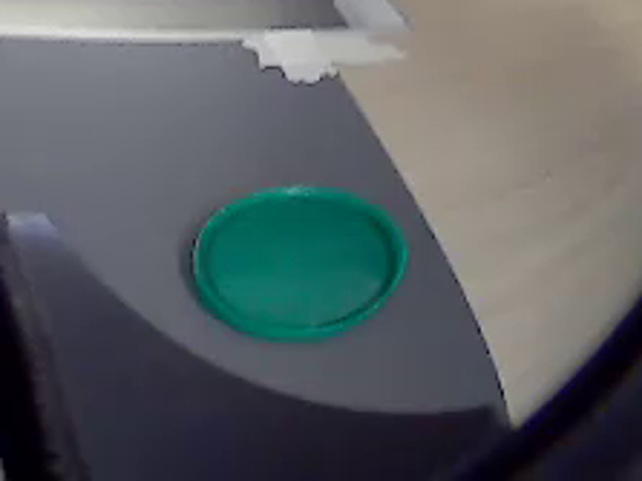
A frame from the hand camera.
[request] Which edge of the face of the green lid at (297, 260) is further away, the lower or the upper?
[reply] upper
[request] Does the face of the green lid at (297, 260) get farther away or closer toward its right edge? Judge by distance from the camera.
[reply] farther away
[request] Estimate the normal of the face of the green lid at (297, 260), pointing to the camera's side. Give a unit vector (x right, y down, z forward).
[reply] (0.28, -0.67, -0.69)
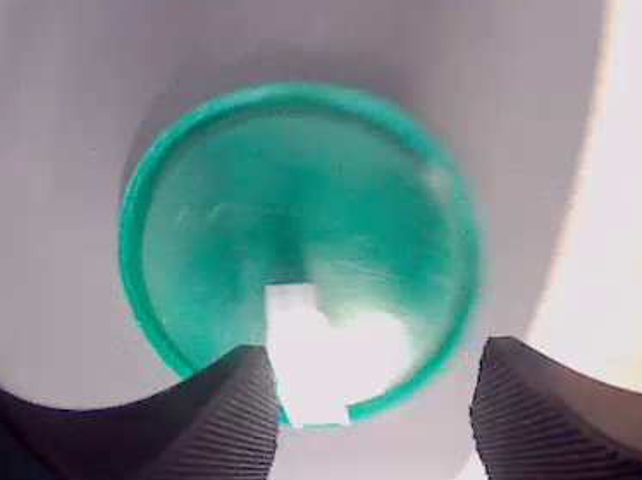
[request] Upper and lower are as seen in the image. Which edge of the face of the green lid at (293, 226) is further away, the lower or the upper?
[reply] lower
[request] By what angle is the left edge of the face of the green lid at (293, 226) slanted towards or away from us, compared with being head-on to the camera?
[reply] away by 3°
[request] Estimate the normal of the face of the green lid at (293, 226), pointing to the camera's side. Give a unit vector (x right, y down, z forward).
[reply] (0.01, 0.28, -0.96)
